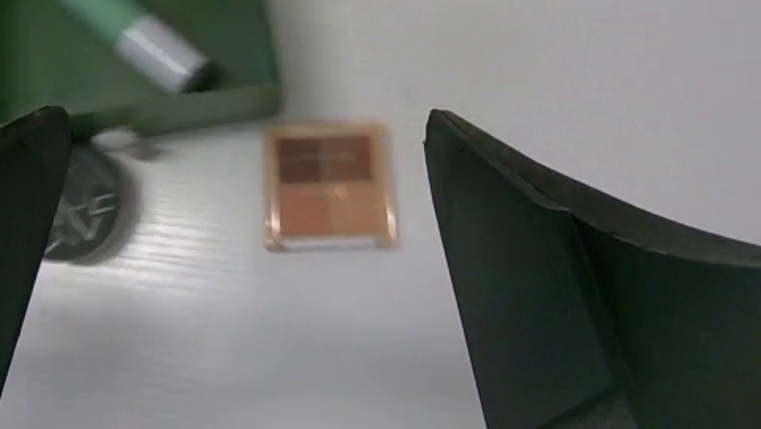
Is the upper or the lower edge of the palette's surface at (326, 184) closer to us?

lower

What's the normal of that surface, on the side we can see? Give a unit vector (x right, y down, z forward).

[0.13, -0.10, -0.99]

